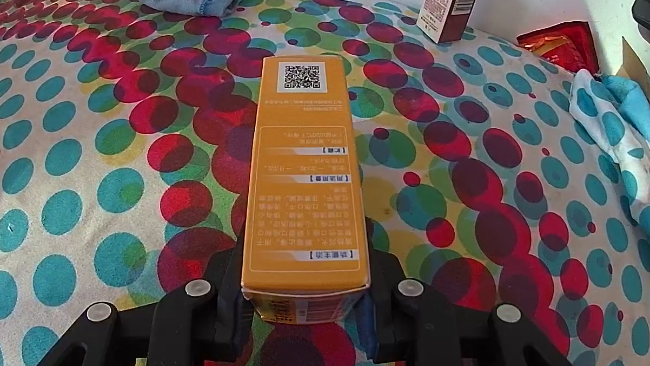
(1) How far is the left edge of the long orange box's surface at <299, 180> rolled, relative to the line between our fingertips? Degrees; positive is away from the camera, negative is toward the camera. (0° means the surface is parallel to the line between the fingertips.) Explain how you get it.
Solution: Normal (right, down, forward): x=0.07, y=-0.51, z=-0.86
Line between the fingertips: x=1.00, y=0.00, z=0.07
Result: -1
